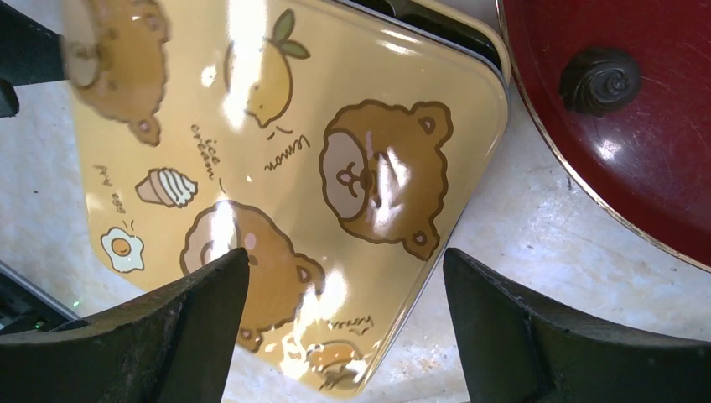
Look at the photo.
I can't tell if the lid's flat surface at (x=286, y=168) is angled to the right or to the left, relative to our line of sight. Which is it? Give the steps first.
Normal (right, down, forward): [-0.32, 0.39, -0.86]
Result: left

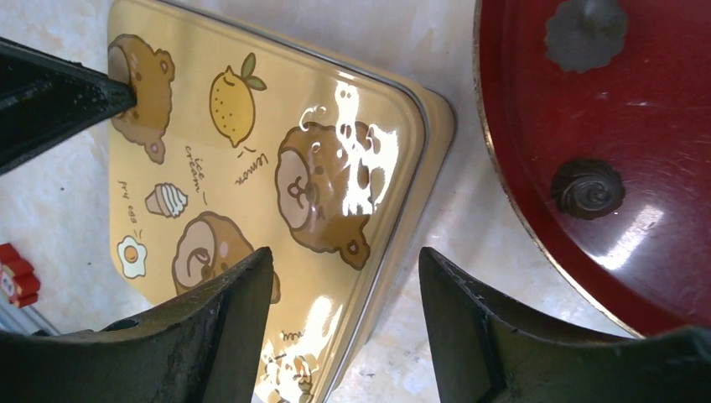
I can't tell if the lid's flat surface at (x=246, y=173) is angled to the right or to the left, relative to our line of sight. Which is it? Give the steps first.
Normal (right, down, forward): [-0.44, 0.23, -0.87]
Result: left

